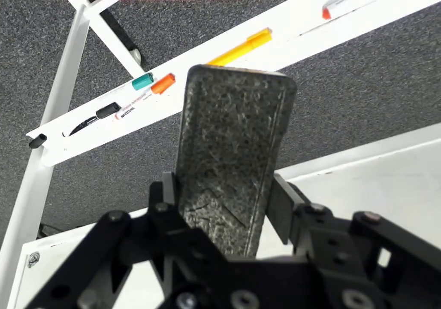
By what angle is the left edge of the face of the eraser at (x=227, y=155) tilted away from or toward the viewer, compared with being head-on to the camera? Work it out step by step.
Normal (right, down, forward): (0.08, 0.21, -0.97)
Result: 6° toward the viewer
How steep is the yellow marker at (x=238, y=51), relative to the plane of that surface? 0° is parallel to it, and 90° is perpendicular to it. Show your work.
Ends: left (x=208, y=68); right (x=271, y=32)
Axis, right to left (right, down, forward): (-0.87, 0.34, 0.34)
Other normal: (0.08, 0.21, -0.97)
Result: 20°
